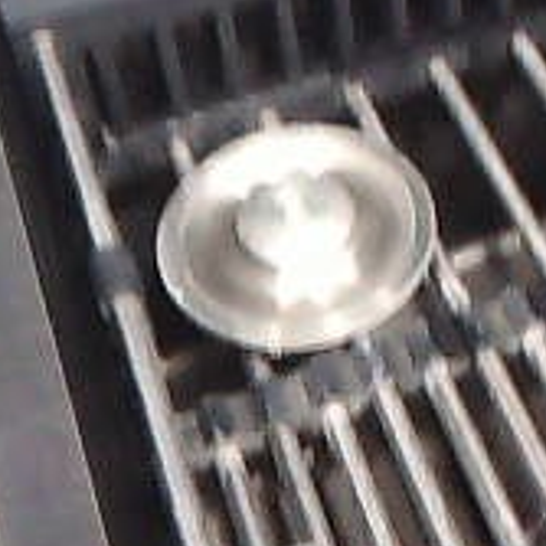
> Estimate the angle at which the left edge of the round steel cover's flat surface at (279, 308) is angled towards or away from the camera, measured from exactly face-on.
away by 7 degrees
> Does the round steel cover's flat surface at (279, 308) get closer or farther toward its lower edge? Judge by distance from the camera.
closer
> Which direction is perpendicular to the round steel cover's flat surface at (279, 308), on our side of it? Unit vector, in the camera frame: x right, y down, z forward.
(-0.11, -0.58, -0.81)
